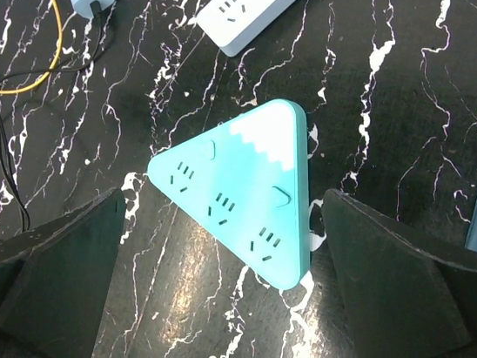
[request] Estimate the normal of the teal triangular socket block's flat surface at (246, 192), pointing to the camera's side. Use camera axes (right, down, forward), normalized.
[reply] [-0.40, 0.09, -0.91]
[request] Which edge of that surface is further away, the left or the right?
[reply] Left
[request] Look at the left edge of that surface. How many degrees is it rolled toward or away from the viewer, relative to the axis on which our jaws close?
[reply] Away by 25 degrees
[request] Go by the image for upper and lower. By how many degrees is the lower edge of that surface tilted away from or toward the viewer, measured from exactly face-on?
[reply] Away by 7 degrees
